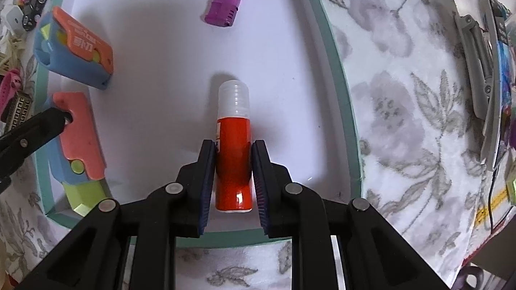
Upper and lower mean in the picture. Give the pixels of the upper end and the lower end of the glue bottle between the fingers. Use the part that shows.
column 231, row 80 and column 235, row 212
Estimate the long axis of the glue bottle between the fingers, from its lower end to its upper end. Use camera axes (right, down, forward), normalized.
(-0.05, -0.99, 0.11)
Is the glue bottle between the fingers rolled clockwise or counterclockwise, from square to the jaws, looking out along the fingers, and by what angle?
CCW by 2 deg
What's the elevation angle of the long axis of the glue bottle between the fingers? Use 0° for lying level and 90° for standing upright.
8 deg
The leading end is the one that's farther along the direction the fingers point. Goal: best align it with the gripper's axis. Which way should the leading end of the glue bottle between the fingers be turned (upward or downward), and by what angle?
Turn it down by 54 deg
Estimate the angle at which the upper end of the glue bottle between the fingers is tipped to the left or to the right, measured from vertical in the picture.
Left by 2 deg
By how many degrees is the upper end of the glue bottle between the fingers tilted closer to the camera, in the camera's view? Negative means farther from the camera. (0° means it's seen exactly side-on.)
-7
